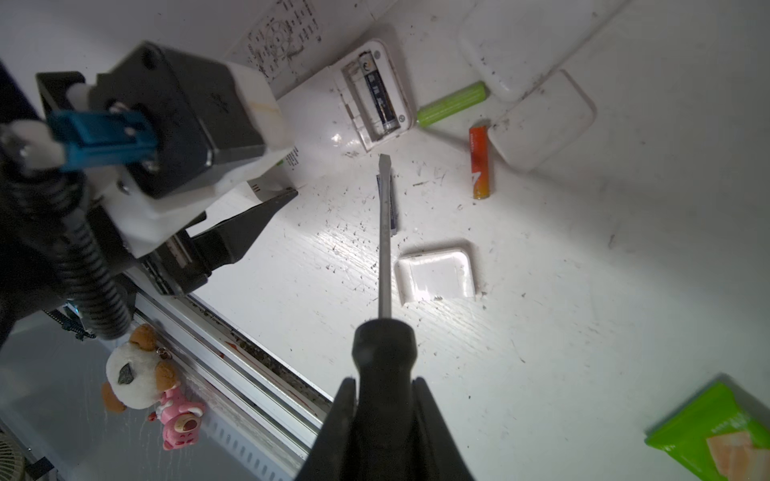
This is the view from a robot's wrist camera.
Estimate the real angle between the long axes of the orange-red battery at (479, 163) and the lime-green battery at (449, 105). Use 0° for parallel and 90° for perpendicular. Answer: 78 degrees
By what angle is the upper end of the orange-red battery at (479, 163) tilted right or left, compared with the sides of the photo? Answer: left by 3 degrees
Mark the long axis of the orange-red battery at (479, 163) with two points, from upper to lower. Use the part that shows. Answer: (477, 126) and (481, 198)
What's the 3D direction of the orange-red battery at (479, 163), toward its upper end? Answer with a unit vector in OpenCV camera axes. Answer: x=-0.11, y=-0.98, z=-0.18
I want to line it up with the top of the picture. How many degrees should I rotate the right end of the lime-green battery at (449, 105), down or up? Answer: turn it down by 24 degrees
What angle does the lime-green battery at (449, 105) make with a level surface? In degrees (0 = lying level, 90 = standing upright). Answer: 2 degrees
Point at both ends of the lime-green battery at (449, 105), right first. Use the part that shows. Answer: (486, 88) and (416, 120)
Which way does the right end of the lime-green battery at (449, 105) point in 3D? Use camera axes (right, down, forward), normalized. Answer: x=0.91, y=-0.26, z=-0.33
